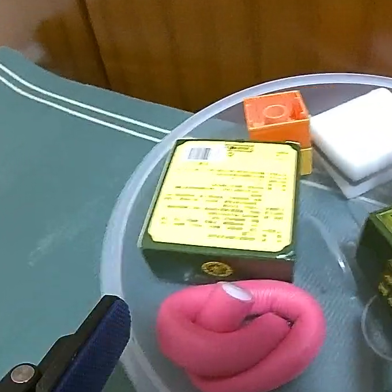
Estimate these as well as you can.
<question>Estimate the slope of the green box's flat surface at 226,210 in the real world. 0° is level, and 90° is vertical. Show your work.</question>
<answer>Normal (right, down, forward): [-0.17, -0.61, -0.77]
Up: [-0.19, -0.61, -0.77]
Result: 1 deg</answer>
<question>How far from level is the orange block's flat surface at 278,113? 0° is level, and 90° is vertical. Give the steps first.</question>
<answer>Normal (right, down, forward): [-0.24, -0.61, -0.76]
Up: [-0.19, -0.61, -0.77]
Result: 3 deg</answer>
